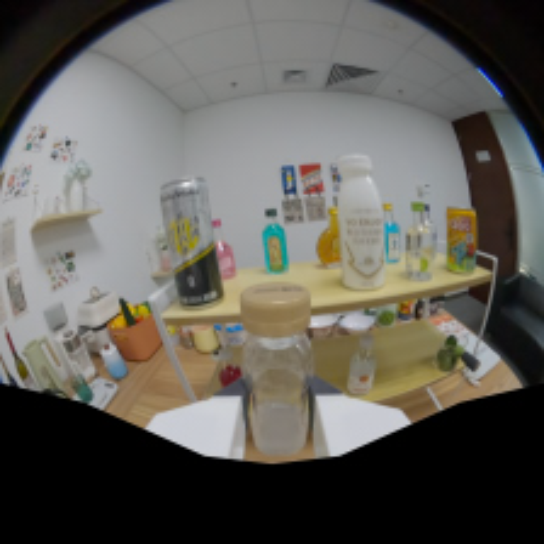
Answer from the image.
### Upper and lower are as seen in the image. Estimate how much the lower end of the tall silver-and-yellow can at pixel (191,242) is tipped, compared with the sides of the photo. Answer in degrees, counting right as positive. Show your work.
Ends: lower (205,305); upper (181,178)
Result: 11

